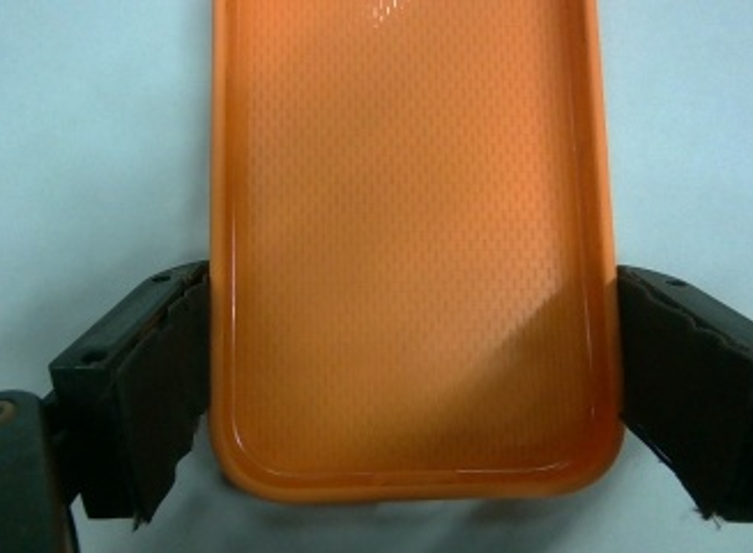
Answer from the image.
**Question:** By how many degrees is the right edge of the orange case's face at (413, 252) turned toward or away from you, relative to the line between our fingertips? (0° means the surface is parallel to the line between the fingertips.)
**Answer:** toward by 1 degree

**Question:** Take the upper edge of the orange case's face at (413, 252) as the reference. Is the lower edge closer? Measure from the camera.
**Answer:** yes

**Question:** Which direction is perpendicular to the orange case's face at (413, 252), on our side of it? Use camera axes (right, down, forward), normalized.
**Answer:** (0.01, -0.10, -0.99)

